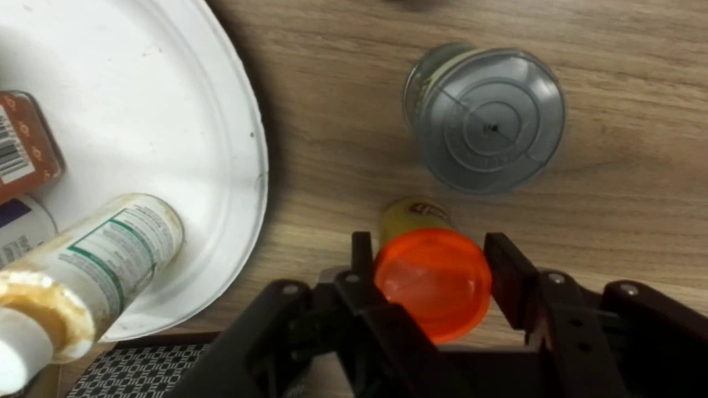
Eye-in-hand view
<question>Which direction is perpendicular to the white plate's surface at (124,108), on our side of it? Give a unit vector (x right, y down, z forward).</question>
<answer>x=-0.06, y=0.39, z=-0.92</answer>
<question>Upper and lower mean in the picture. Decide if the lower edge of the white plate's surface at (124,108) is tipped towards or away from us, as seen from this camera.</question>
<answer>away from us</answer>
